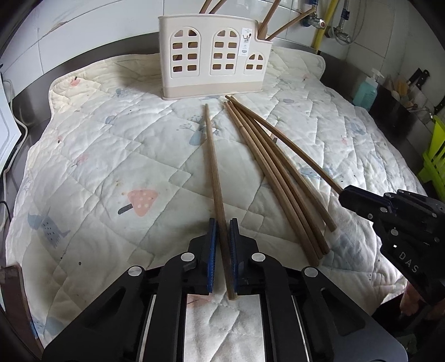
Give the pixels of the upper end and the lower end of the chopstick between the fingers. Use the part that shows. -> (206, 104) and (232, 299)
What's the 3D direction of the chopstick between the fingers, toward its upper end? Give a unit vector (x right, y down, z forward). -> x=-0.13, y=-0.79, z=0.59
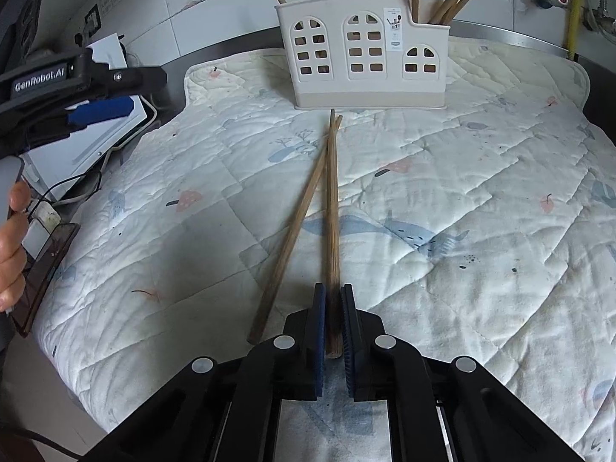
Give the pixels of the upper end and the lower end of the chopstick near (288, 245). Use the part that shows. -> (327, 146) and (252, 344)
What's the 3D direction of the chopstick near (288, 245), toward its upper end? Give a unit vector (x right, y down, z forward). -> x=0.26, y=-0.76, z=0.59
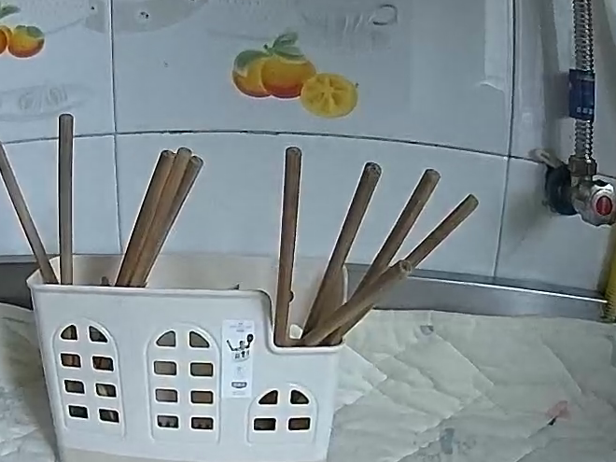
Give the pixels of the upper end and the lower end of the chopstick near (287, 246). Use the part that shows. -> (294, 146) and (278, 345)
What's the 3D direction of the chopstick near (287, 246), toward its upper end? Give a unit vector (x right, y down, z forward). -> x=0.09, y=-0.76, z=-0.65
